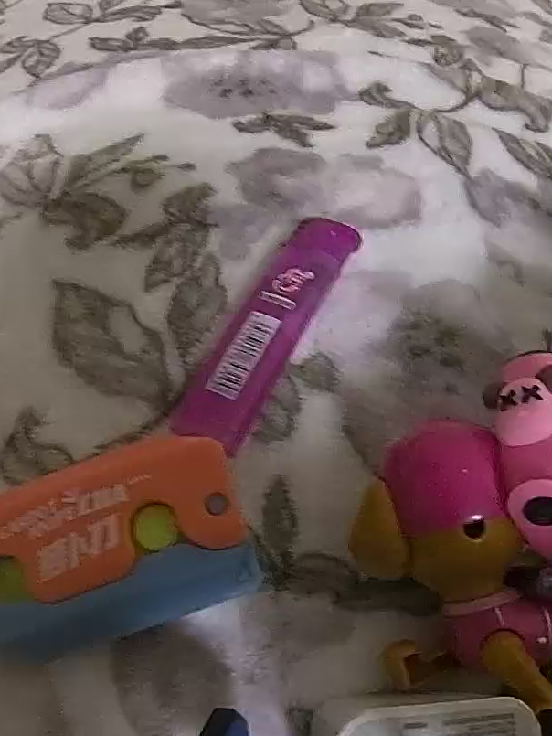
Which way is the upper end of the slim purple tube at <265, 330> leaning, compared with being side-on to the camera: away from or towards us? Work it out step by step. Ends: upper <338, 218>; lower <199, 446>
Axis, lower to upper (right, down, forward): [0.43, -0.79, 0.44]
Result: away from us
